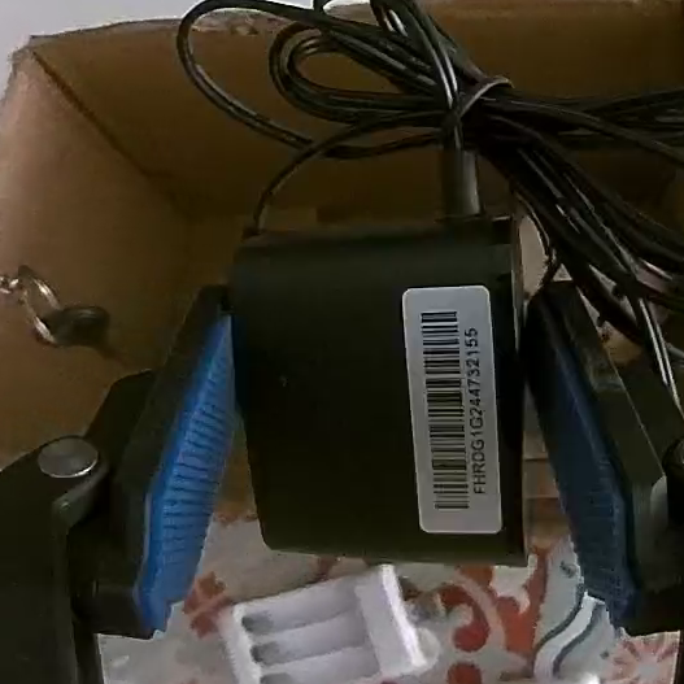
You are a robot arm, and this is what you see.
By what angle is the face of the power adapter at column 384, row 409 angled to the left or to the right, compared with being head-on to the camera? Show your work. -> Normal (right, down, forward): [-0.23, 0.32, -0.92]
Result: 12° left
